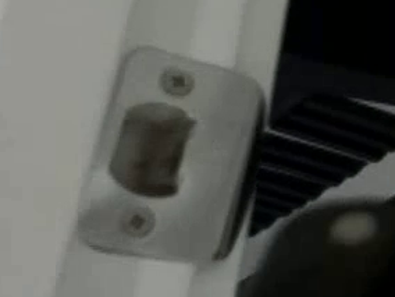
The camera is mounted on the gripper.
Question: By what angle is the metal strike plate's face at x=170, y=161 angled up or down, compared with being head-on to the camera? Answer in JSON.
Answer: {"direction": "up", "degrees": 16}

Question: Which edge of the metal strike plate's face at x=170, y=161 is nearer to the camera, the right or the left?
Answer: Left

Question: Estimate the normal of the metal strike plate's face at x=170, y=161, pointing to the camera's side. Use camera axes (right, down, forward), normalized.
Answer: x=0.36, y=-0.27, z=-0.89

